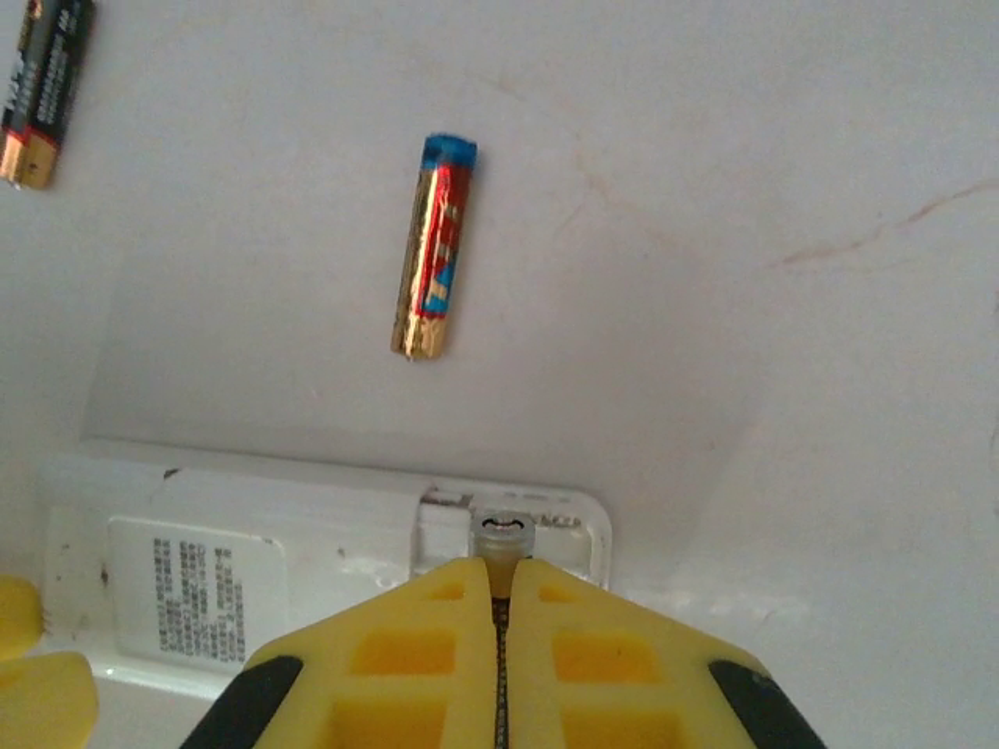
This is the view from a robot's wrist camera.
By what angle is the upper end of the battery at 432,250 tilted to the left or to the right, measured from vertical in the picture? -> 9 degrees right
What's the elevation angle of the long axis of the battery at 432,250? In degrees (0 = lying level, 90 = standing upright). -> 3 degrees
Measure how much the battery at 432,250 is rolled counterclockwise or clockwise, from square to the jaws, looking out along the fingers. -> 10 degrees CW
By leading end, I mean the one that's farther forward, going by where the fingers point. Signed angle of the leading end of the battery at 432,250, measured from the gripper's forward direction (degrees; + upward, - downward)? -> 75
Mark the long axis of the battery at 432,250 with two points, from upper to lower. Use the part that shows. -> 450,134 and 415,360
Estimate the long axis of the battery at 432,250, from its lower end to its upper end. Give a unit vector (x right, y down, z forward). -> [0.17, -0.96, -0.20]
